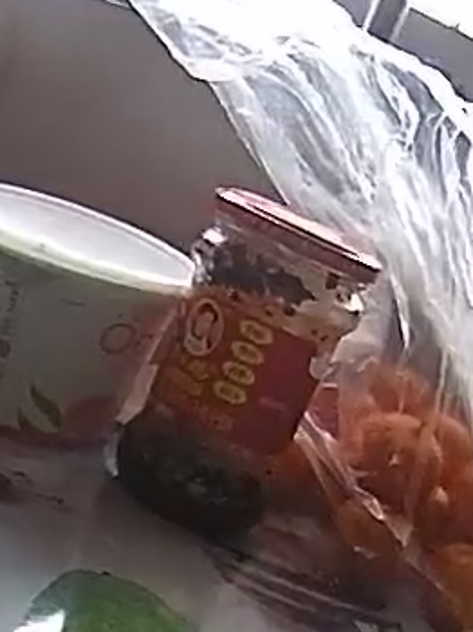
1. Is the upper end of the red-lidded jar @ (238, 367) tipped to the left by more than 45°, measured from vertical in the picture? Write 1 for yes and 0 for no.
0
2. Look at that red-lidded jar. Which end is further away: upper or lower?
lower
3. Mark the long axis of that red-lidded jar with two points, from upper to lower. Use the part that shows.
(297, 210) and (175, 526)
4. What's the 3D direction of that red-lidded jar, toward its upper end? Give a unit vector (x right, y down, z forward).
[0.36, -0.91, -0.21]
